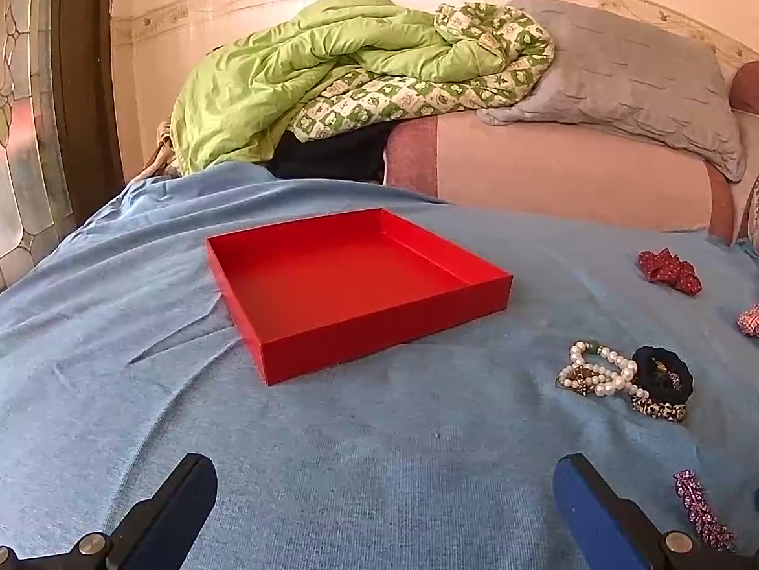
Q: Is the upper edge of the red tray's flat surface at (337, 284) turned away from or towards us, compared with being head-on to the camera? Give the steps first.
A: Normal (right, down, forward): x=0.04, y=-0.88, z=-0.47
Result: Away.
